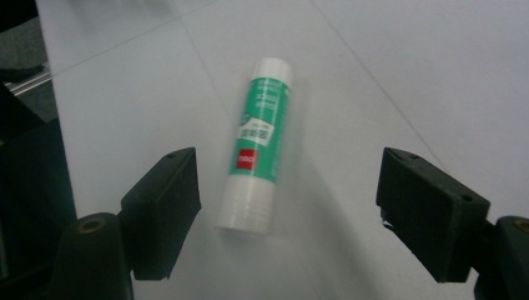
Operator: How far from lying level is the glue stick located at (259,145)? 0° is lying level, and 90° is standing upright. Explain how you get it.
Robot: Ends: upper (276,58); lower (242,231)
Axis, lower to upper (right, down, forward): [0.18, -0.94, 0.30]
Up: [-0.12, -0.34, -0.93]
Result: 0 deg
